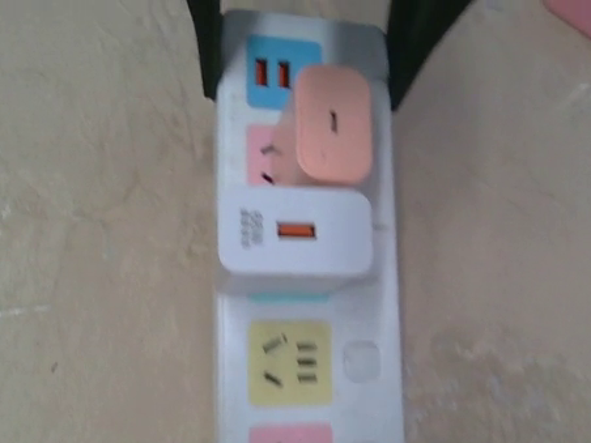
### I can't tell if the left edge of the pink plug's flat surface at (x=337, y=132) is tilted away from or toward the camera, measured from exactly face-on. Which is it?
toward the camera

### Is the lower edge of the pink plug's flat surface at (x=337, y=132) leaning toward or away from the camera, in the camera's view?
toward the camera

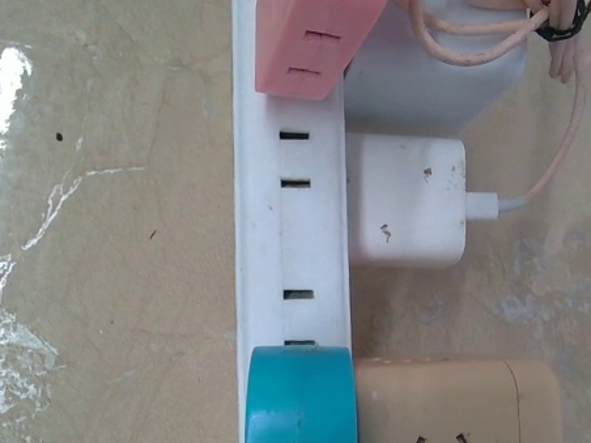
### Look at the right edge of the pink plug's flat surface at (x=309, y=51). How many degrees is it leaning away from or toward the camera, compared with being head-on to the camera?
4 degrees toward the camera

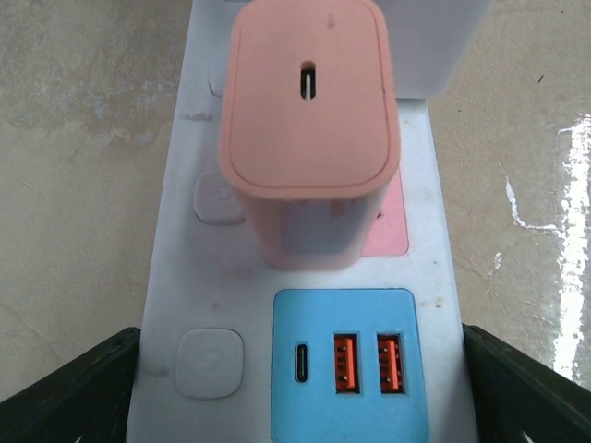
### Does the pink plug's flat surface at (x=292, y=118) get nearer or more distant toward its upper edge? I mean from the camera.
more distant

